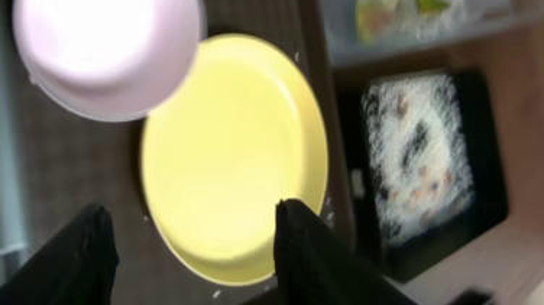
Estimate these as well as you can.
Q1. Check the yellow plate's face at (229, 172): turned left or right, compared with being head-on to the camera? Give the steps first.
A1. Normal (right, down, forward): (0.71, 0.01, -0.71)
Result: Right

